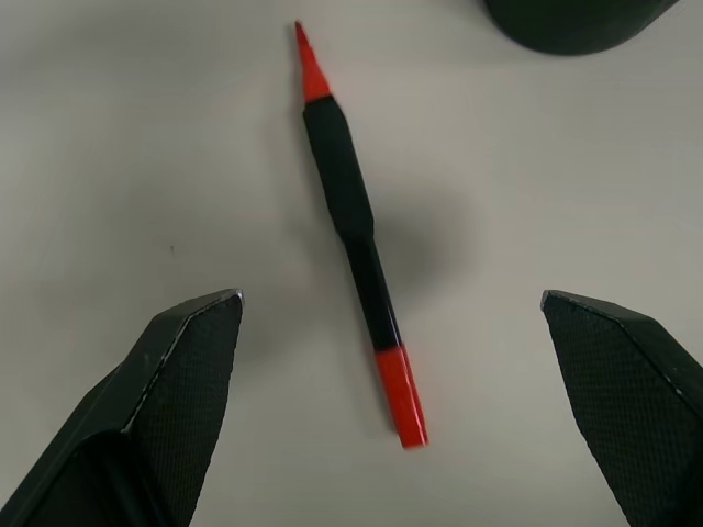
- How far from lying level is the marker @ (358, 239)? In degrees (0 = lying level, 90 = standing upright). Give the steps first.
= Ends: upper (295, 22); lower (418, 447)
Axis, lower to upper (right, down, forward): (-0.28, -0.96, -0.03)
Up: (-0.13, 0.00, -0.99)
Result: 3°.
